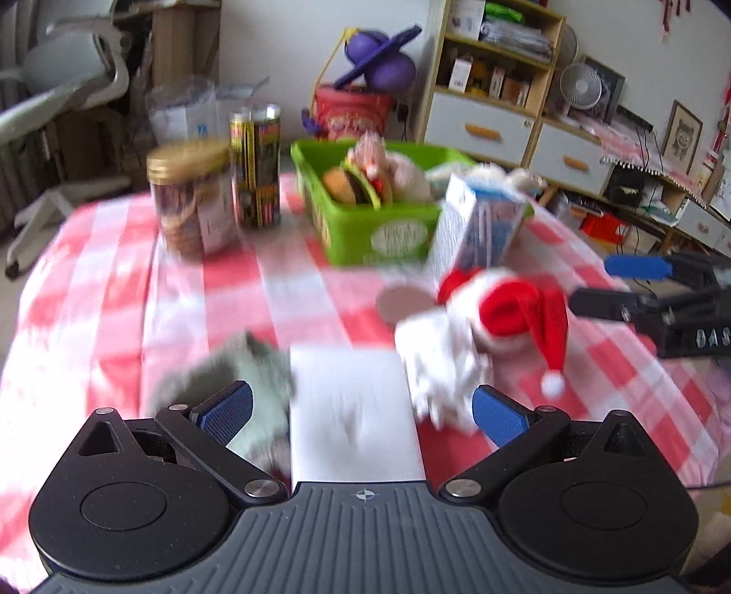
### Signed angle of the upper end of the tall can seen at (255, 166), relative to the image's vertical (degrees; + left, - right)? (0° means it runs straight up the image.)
1

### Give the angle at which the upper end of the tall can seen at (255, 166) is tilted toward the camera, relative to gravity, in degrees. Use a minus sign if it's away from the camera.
1

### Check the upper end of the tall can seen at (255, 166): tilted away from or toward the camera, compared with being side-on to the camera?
toward

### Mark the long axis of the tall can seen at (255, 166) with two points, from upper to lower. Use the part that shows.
(255, 105) and (258, 227)

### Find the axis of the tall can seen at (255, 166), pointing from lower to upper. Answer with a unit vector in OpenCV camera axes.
(0.12, -0.73, -0.67)

